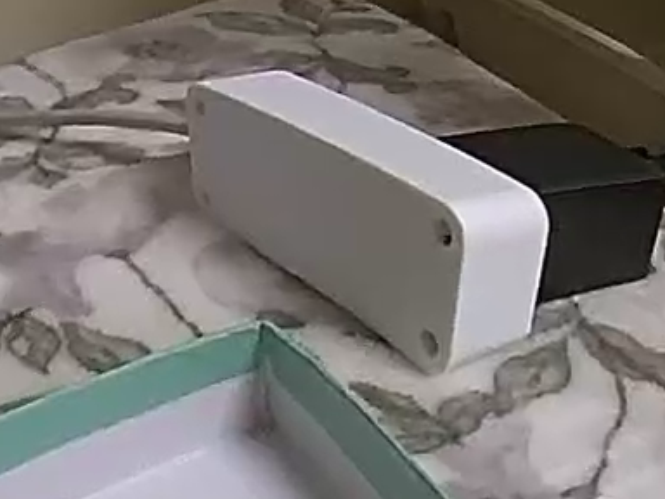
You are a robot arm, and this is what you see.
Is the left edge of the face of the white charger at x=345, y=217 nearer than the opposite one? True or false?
false
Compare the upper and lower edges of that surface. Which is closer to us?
upper
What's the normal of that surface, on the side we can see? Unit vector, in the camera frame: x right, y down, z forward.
(-0.79, 0.23, -0.57)
